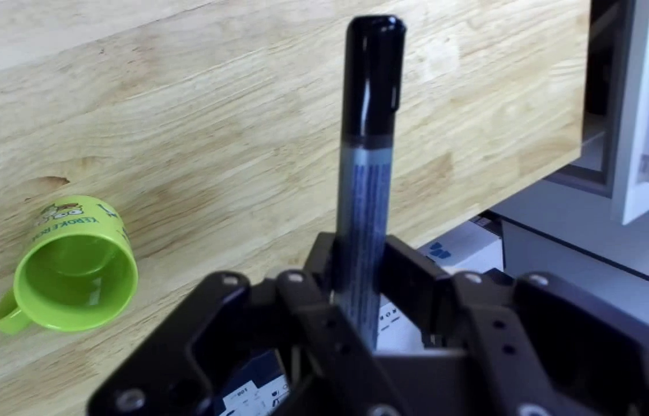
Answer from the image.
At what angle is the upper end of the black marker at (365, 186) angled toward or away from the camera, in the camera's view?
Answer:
toward by 17 deg
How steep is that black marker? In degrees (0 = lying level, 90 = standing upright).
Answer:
2 deg
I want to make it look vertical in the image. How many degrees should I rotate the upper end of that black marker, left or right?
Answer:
turn it left by 5 deg
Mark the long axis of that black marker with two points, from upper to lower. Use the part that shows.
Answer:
(380, 15) and (352, 347)
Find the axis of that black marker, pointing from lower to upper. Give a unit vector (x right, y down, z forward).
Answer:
[0.05, -0.95, -0.30]
